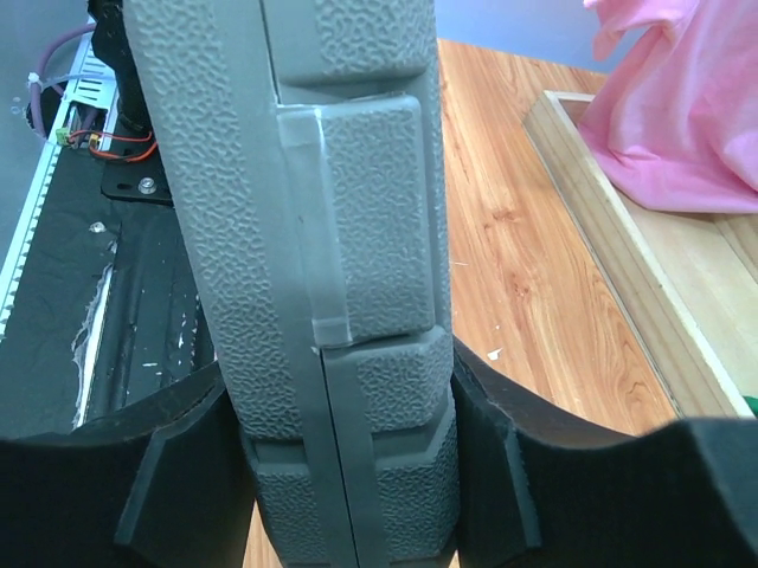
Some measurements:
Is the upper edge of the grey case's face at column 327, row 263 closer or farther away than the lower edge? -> Closer.
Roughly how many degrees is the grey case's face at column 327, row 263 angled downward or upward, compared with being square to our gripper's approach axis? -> 30° upward.
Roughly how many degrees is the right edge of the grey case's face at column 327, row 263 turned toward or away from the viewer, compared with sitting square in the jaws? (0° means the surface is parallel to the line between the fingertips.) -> 6° away from the viewer.
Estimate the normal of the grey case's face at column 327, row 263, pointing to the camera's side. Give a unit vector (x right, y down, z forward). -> x=0.11, y=0.34, z=-0.93
